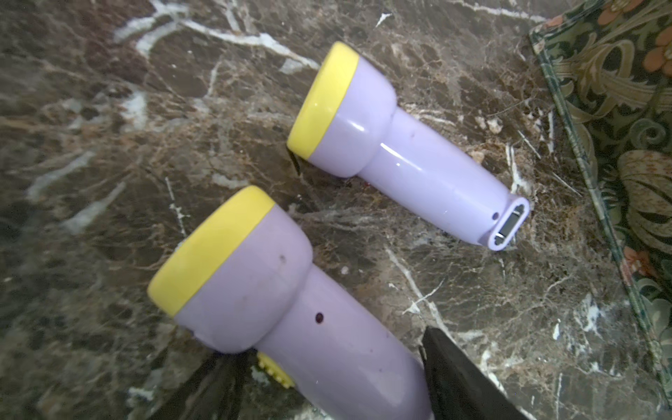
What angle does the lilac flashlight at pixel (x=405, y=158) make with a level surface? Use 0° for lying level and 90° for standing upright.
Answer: 4°
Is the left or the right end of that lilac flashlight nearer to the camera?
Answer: left
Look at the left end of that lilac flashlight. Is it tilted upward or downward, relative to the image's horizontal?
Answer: up
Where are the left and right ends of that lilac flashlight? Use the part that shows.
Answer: (x=309, y=90) and (x=515, y=236)
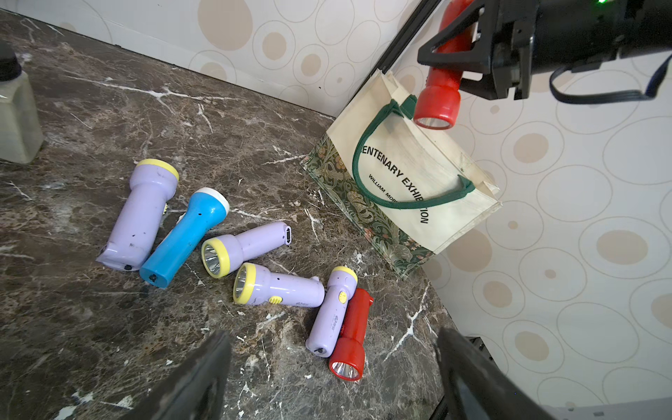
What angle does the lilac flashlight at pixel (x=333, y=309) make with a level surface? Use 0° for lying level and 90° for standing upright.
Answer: 4°
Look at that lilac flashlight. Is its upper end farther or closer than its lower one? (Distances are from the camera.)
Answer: farther
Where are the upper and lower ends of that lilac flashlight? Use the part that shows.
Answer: (x=347, y=267) and (x=317, y=355)
